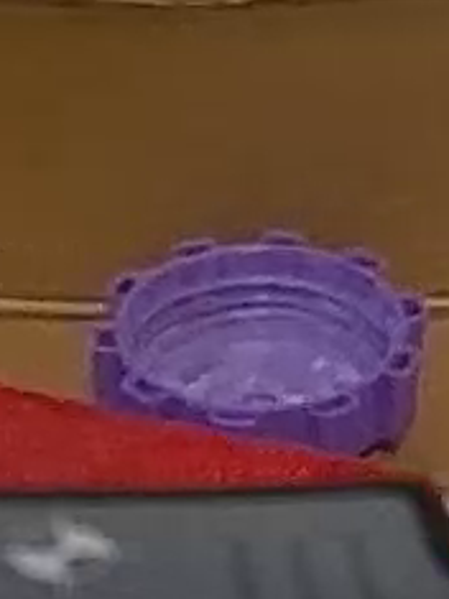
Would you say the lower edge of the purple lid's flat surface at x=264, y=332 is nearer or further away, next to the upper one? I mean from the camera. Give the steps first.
Normal (right, down, forward): (0.01, -0.79, -0.61)
Result: nearer
